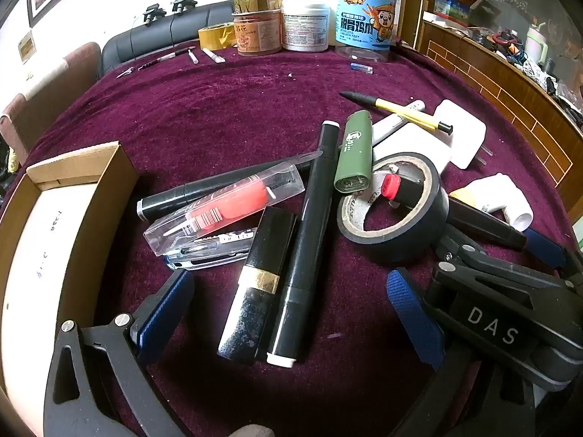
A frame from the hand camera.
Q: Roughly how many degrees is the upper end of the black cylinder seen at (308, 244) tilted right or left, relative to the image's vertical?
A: Right by 13°.
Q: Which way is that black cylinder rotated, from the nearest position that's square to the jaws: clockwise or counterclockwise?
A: Clockwise.
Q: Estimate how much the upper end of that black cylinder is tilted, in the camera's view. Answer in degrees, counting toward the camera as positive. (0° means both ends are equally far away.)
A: -26
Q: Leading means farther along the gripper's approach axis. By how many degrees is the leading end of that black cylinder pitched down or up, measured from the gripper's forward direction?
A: Up by 47°.
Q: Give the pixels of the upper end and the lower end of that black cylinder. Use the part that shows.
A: (334, 122) and (277, 365)
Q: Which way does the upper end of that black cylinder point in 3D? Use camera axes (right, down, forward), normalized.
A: [0.24, -0.88, 0.41]
